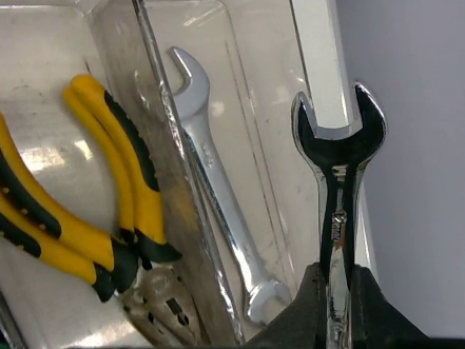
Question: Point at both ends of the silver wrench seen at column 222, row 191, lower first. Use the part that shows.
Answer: column 271, row 322 and column 170, row 48

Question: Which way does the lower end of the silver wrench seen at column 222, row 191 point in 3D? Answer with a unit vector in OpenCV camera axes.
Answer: x=0.31, y=0.93, z=0.19

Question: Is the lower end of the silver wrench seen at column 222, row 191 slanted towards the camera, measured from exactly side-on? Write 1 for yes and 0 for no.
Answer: 0

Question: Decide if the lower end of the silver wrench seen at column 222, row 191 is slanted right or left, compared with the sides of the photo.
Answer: right

